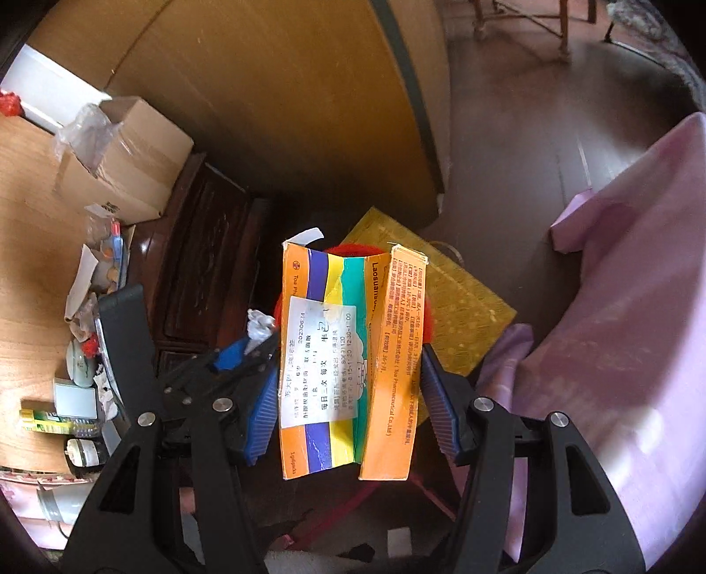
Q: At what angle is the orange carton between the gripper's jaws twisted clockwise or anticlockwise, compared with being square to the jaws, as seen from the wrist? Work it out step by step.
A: Ends: upper (404,245); lower (382,481)
Axis, lower to upper (right, down, forward): x=0.11, y=-0.96, z=0.28
Fingers: x=0.00, y=-0.27, z=0.96
Result: 7° clockwise
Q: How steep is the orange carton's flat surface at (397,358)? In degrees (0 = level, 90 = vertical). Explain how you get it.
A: Normal (right, down, forward): x=0.41, y=-0.21, z=-0.89
Up: x=-0.40, y=-0.24, z=-0.88
Result: 48°
